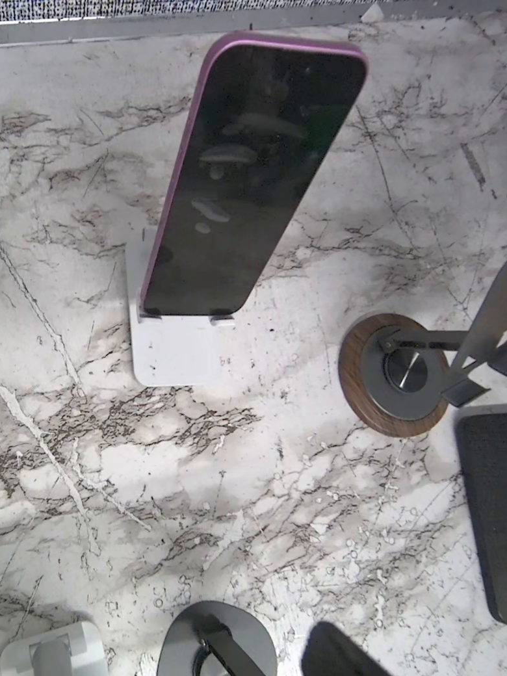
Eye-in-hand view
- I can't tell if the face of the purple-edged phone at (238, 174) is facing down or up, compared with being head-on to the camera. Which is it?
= down
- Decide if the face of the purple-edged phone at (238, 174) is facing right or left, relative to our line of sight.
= right
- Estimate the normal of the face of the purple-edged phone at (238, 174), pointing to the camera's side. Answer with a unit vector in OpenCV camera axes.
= x=0.29, y=0.78, z=-0.55
